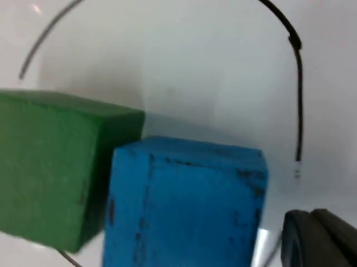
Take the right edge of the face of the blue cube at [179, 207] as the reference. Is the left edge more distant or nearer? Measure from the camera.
more distant
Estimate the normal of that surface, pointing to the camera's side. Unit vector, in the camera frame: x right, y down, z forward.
x=-0.21, y=0.05, z=-0.98
